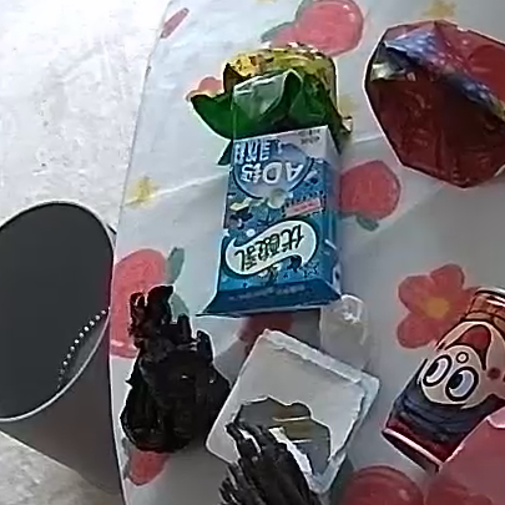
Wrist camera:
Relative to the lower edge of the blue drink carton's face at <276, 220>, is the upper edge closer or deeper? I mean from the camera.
deeper
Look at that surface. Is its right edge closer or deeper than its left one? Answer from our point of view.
closer
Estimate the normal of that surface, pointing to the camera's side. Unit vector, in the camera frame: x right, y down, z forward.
x=-0.34, y=-0.45, z=-0.83
